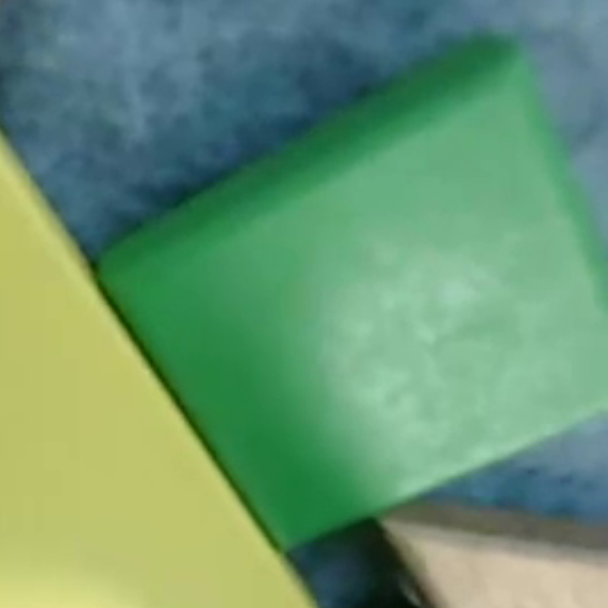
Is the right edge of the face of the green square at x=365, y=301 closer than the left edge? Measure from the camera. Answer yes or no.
no

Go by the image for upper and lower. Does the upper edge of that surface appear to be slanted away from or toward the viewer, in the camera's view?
toward

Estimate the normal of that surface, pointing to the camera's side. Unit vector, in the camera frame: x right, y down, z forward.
(0.27, 0.38, -0.89)

